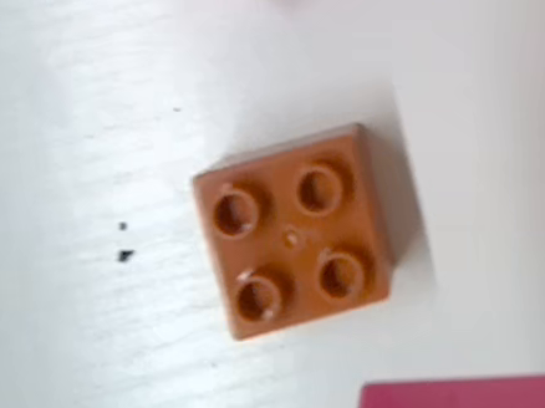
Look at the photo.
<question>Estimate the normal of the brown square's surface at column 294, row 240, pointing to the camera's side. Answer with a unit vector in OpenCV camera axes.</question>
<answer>x=-0.14, y=0.21, z=-0.97</answer>
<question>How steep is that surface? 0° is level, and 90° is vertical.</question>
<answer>1°</answer>
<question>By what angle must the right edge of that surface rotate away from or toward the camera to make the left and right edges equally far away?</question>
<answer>turn it 7° away from the camera</answer>
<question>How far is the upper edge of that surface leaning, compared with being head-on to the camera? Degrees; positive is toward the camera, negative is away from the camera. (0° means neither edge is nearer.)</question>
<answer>15</answer>
